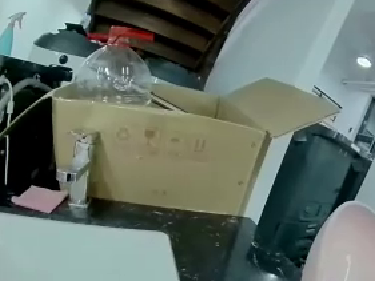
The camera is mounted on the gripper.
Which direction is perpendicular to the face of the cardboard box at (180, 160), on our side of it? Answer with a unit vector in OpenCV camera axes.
(0.06, 0.29, -0.95)
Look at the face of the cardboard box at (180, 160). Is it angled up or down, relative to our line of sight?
down
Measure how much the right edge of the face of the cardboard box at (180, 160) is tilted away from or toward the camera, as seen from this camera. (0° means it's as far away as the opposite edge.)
away by 3°
